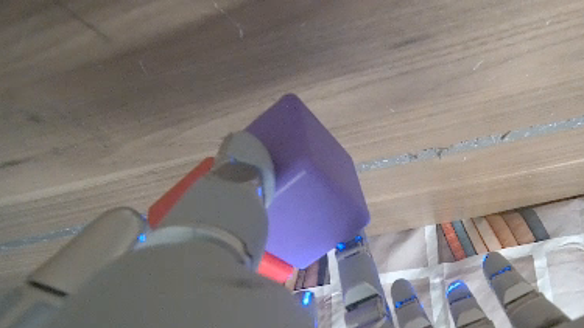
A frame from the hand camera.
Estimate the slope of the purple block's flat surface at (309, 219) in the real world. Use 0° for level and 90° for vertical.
35 degrees.
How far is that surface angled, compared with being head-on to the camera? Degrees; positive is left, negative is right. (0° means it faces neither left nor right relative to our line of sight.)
-7
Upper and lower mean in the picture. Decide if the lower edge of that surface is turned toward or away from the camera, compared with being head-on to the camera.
Away.
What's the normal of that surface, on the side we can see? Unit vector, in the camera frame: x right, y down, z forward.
x=0.06, y=0.52, z=-0.85
